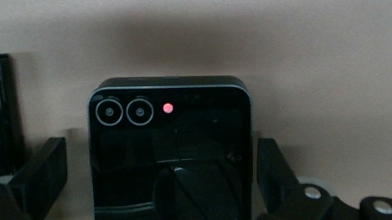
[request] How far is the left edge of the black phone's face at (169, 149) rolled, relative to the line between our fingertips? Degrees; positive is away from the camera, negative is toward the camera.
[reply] 0
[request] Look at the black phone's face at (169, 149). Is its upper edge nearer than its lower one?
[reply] yes
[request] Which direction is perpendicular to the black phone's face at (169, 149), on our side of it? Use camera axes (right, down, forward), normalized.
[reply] [0.04, 0.31, -0.95]
